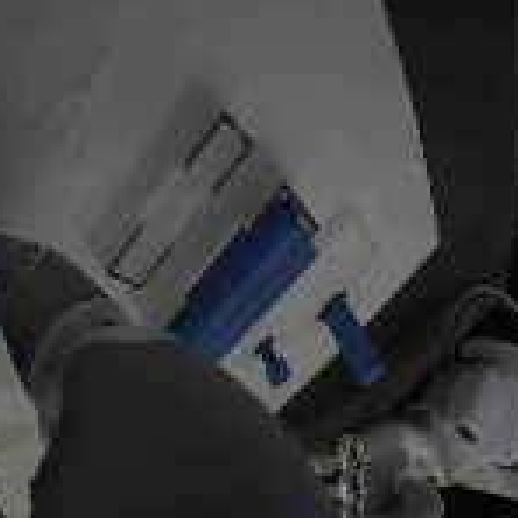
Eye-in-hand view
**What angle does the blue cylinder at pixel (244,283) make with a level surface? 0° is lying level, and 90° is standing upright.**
3°.

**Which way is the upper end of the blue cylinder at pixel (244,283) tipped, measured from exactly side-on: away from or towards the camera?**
Towards.

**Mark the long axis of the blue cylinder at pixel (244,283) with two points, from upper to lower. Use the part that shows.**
(306,217) and (182,347)

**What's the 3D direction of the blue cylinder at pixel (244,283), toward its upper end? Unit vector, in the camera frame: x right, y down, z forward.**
[0.76, -0.64, -0.12]

